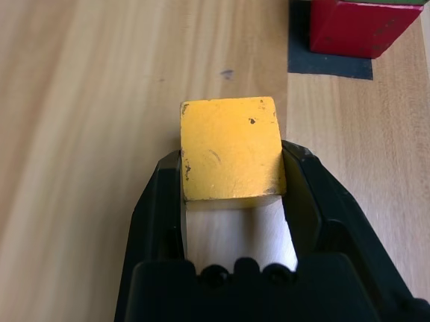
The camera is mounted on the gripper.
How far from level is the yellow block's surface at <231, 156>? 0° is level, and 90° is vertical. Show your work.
Normal (right, down, forward): [0.01, -0.23, -0.97]
Up: [0.07, -0.25, -0.97]
Result: 4°
